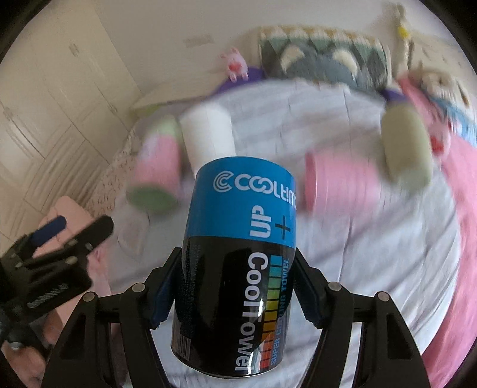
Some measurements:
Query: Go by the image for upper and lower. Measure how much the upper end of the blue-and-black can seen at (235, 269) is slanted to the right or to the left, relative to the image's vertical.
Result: 2° to the right
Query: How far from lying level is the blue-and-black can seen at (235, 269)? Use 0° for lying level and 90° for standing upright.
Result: 9°
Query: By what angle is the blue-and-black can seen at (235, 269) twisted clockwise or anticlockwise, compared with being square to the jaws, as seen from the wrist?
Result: 2° clockwise
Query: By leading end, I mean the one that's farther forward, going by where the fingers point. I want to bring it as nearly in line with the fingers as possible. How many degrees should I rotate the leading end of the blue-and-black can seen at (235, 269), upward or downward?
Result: turn it 55° downward
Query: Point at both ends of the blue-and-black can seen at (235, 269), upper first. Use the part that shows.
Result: (239, 156) and (231, 378)
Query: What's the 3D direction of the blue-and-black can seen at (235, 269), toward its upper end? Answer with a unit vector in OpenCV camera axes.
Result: (0.03, -0.91, 0.40)
